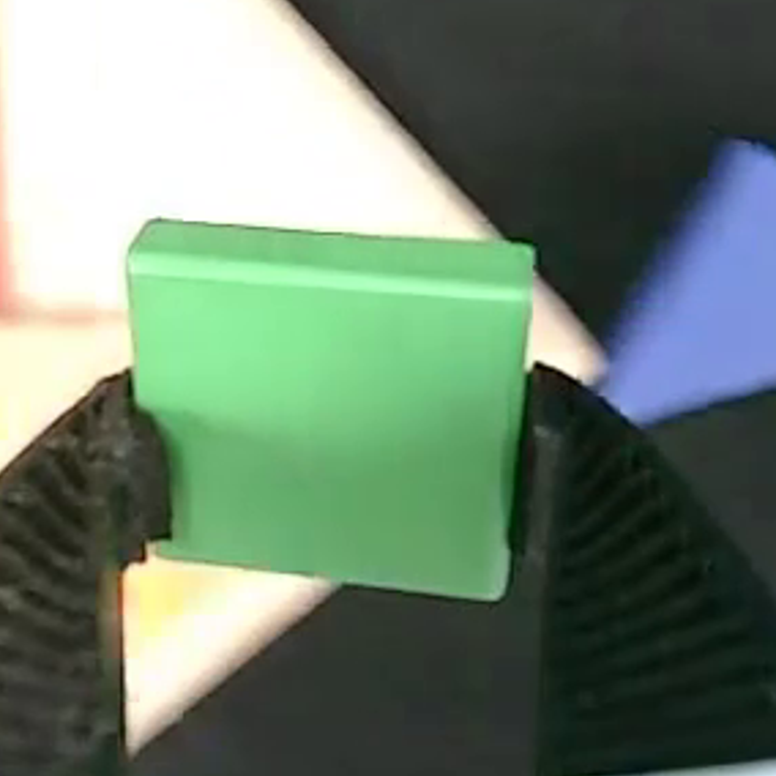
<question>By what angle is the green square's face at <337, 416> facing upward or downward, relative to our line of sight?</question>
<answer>32 degrees down</answer>
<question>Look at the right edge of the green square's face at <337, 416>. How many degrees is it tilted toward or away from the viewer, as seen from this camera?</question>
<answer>8 degrees toward</answer>
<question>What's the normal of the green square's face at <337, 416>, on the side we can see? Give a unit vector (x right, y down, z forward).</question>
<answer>x=-0.08, y=0.50, z=-0.86</answer>
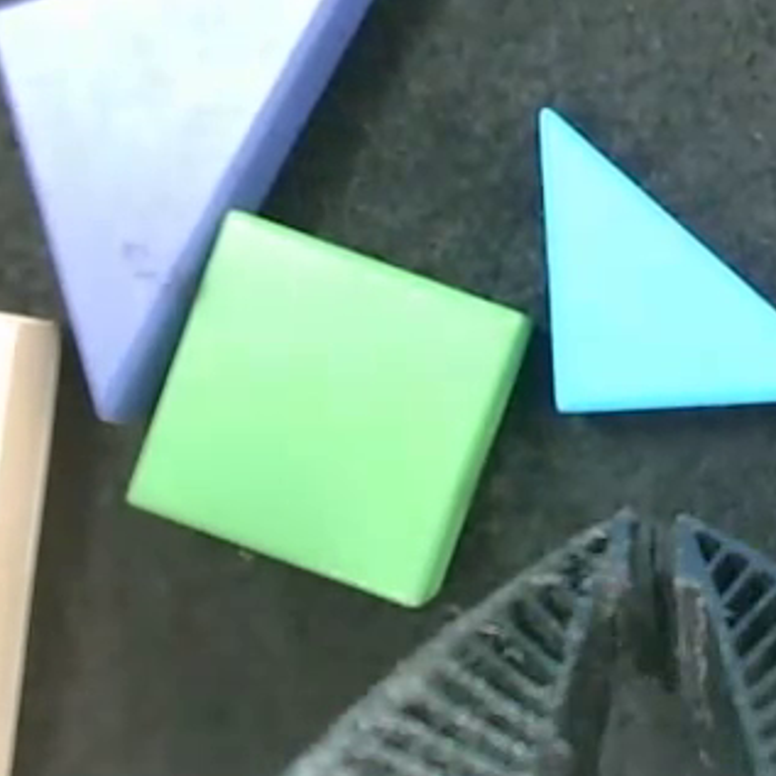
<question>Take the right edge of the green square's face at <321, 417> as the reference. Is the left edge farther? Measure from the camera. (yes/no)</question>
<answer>yes</answer>
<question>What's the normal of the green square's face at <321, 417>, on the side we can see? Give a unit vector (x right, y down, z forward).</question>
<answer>x=-0.32, y=0.02, z=-0.95</answer>
